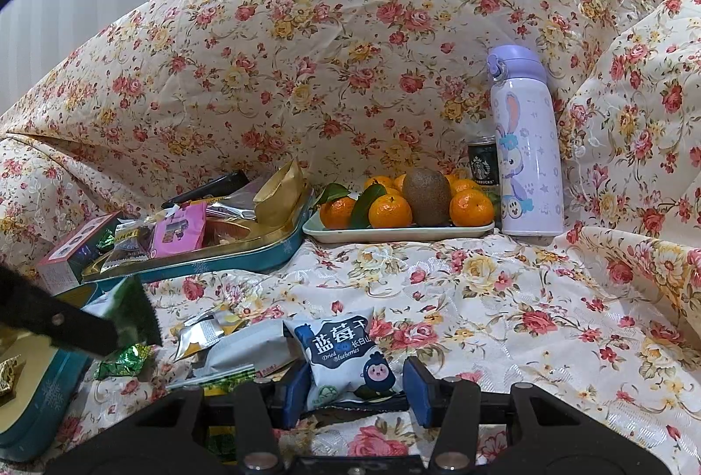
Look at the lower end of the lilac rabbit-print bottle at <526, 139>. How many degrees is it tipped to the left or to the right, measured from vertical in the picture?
6 deg to the right.
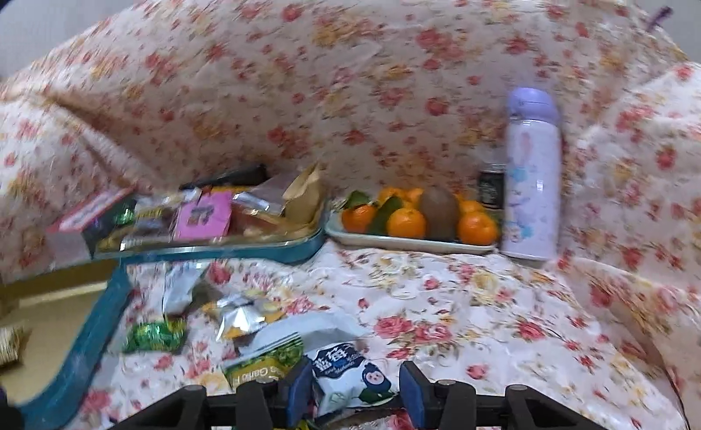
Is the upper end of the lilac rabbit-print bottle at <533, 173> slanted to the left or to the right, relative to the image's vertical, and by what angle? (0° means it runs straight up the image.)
1 deg to the right.
